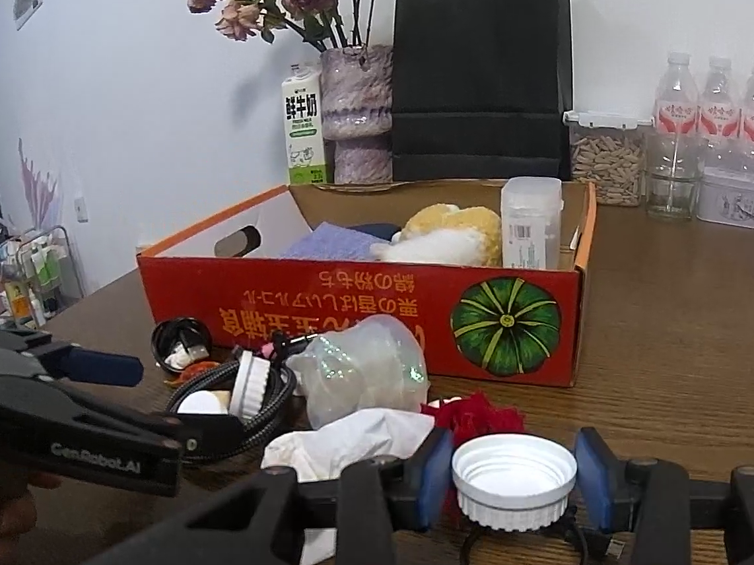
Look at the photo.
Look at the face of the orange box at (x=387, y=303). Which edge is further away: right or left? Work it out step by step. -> Normal (right, down, forward): (-0.40, 0.43, -0.81)
Result: the left edge
